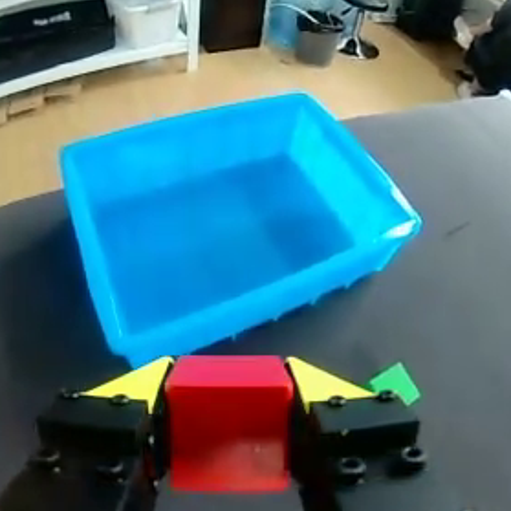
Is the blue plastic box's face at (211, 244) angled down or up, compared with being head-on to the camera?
Up.
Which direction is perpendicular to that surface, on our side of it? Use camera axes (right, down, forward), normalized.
(0.16, -0.51, -0.84)
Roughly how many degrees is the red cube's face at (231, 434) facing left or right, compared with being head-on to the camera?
Right by 1 deg.
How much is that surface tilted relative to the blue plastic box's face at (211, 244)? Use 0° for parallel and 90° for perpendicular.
29 deg.
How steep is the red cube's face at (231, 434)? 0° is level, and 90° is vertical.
30 deg.
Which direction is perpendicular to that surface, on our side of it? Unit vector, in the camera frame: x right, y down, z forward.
(0.08, -0.04, -1.00)
